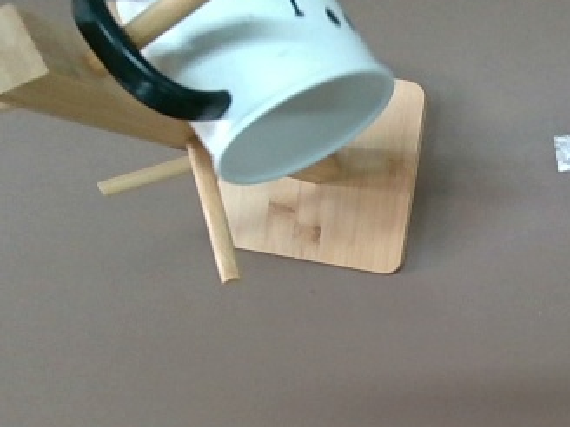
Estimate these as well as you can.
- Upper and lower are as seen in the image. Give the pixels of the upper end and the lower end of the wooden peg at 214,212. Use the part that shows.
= 196,139 and 231,281
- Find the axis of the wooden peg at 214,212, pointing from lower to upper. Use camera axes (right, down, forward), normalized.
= (-0.20, -0.83, 0.53)
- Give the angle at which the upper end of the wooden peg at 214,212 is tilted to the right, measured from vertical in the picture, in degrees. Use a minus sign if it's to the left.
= -14
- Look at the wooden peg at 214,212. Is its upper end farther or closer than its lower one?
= farther
